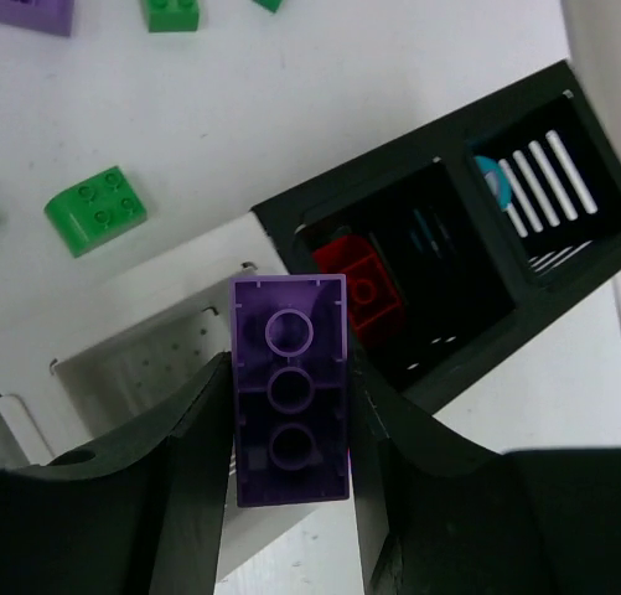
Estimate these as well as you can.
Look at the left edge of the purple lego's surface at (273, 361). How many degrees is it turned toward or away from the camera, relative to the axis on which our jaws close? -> toward the camera by 8 deg
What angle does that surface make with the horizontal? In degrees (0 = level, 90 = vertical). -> 13 deg
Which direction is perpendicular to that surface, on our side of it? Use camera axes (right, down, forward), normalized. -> [0.14, 0.00, -0.99]
